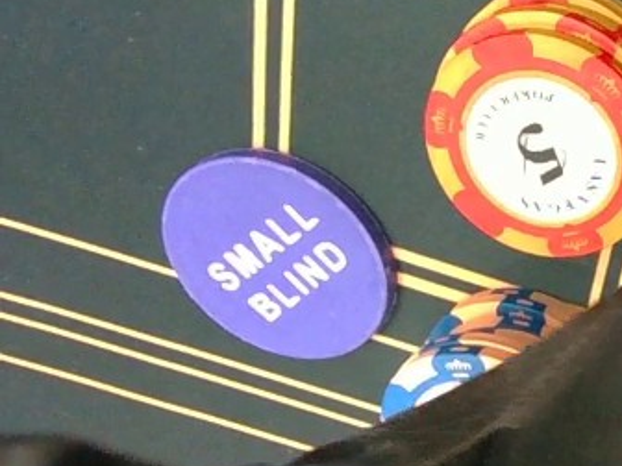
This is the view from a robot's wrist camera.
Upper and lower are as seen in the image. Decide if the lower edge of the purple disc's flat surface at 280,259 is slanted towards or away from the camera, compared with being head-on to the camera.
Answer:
Away from the camera.
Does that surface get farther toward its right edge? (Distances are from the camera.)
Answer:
No.
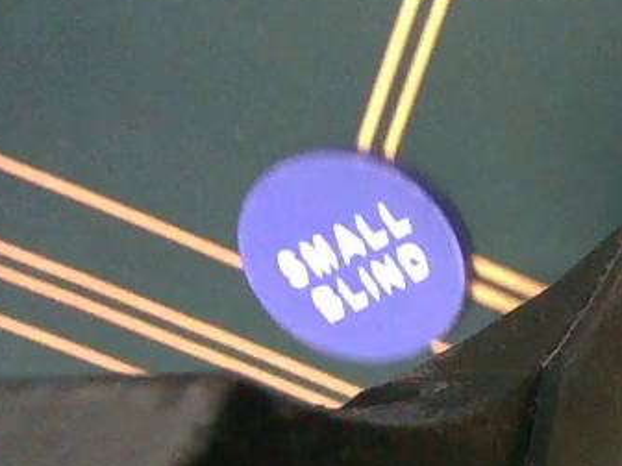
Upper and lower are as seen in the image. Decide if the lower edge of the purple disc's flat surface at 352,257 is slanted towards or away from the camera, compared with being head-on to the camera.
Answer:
Away from the camera.
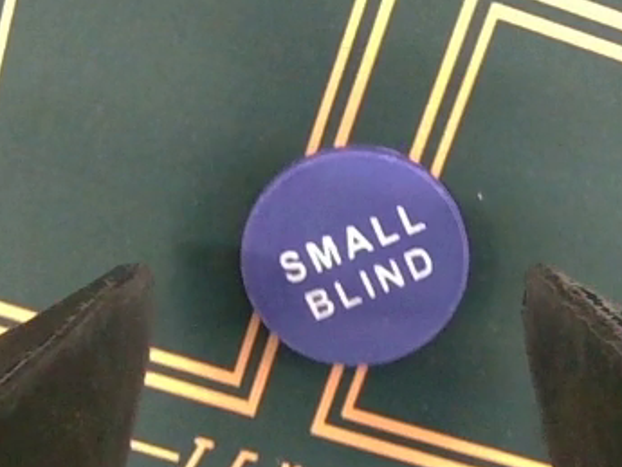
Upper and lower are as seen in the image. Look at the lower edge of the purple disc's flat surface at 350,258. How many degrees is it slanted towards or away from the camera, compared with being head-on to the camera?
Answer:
18 degrees away from the camera.
